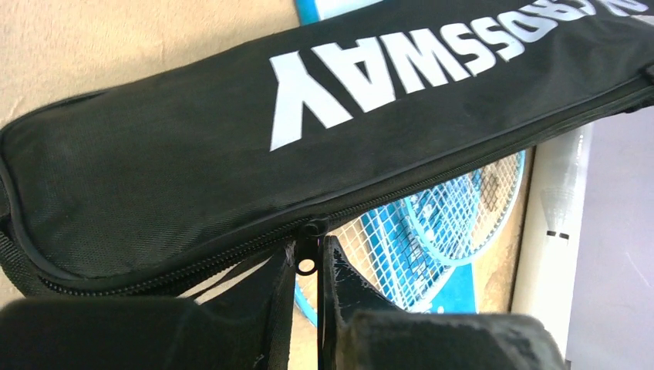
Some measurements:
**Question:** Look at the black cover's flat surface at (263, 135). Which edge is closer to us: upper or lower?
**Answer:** Lower.

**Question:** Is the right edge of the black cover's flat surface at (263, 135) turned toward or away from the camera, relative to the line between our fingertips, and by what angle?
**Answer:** 12 deg away.

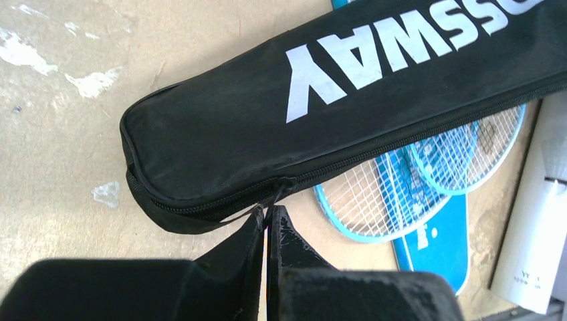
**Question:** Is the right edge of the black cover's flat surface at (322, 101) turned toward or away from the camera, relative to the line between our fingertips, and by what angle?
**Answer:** 4 deg away.

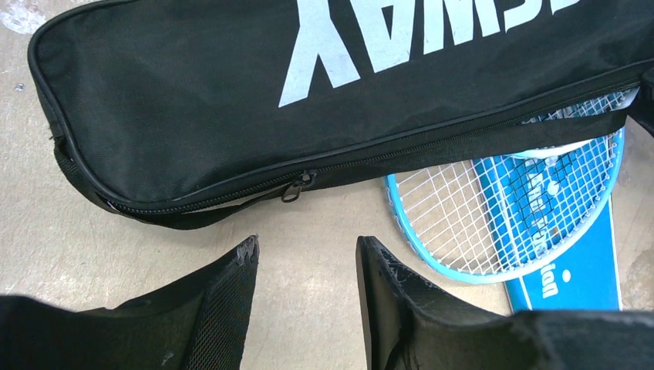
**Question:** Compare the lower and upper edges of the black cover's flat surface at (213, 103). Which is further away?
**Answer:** Upper.

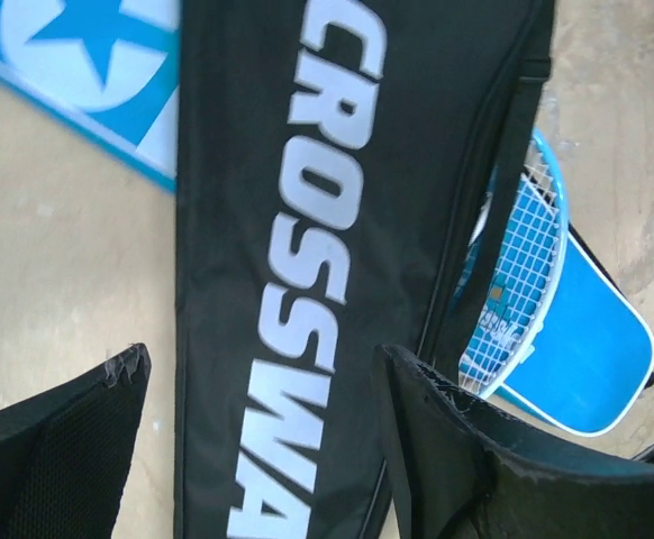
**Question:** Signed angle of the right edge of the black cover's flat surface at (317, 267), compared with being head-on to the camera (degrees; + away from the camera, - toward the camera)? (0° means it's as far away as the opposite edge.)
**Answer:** 6

